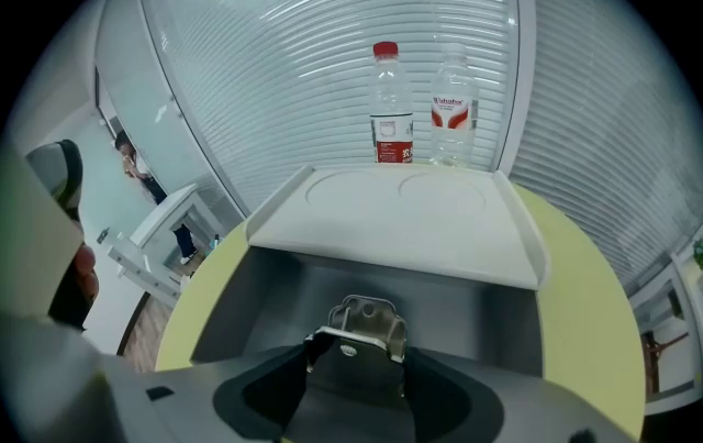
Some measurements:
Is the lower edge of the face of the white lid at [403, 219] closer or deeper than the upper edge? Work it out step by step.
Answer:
Normal (right, down, forward): (-0.18, -0.76, -0.63)
Result: closer
